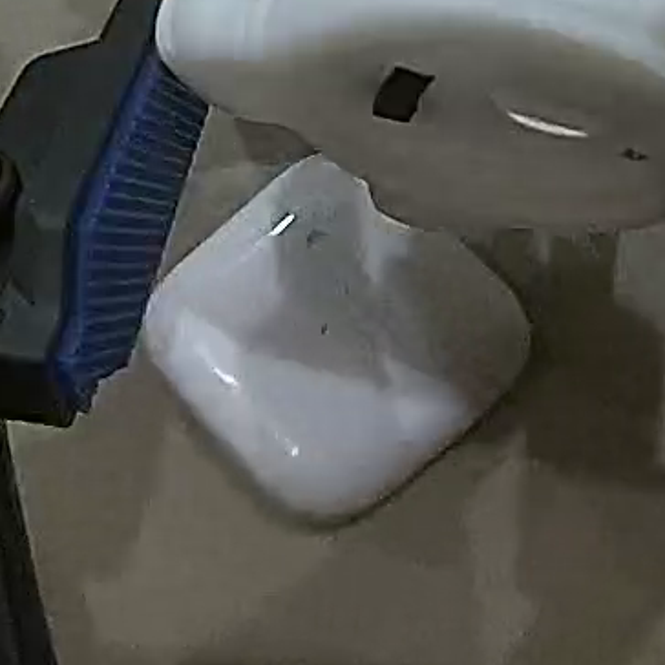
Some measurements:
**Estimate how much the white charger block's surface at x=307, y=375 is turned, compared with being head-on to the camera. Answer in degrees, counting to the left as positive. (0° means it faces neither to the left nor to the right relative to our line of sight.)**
12

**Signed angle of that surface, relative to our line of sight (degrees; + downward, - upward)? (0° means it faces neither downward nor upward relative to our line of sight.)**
0

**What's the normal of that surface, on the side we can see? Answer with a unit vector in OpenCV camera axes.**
x=-0.18, y=-0.03, z=-0.98

